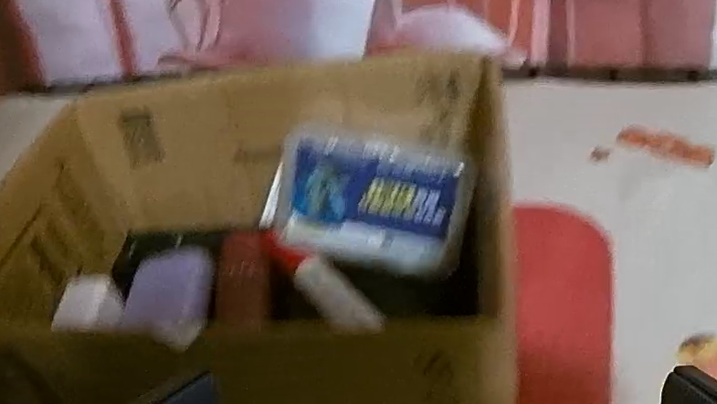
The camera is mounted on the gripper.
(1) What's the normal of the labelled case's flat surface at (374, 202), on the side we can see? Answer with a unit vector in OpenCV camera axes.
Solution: x=-0.21, y=0.27, z=-0.94
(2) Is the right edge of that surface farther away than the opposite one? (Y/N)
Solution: N
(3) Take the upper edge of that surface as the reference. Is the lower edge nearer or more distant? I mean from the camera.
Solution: More distant.
